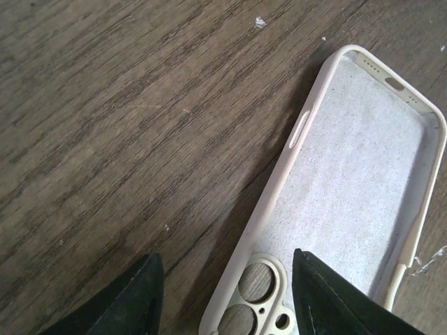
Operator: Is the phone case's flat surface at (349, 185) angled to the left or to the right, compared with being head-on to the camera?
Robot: Right
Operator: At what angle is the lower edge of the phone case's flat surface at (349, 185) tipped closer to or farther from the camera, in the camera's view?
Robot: Closer by 4 deg
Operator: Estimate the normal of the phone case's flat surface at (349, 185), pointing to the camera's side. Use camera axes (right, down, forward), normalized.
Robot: (0.28, -0.10, -0.95)
